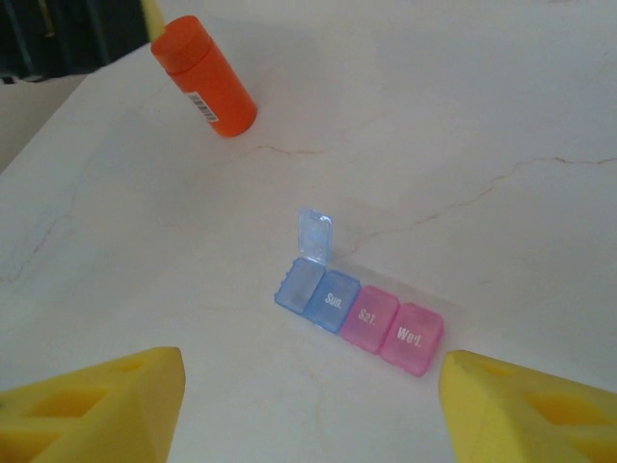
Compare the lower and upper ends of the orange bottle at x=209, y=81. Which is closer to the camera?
the upper end
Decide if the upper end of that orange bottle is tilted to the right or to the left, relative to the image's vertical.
to the left
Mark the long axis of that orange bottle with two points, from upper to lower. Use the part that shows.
x=167, y=25 and x=245, y=130
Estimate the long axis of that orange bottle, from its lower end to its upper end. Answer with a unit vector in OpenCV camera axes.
x=-0.36, y=-0.46, z=-0.81
